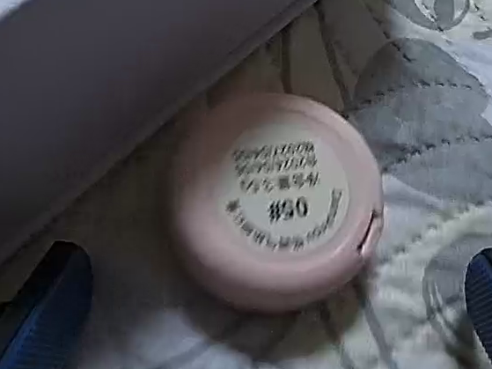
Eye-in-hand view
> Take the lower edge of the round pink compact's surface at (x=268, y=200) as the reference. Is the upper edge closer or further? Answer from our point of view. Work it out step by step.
Normal (right, down, forward): x=0.15, y=-0.32, z=-0.94
Result: Further.
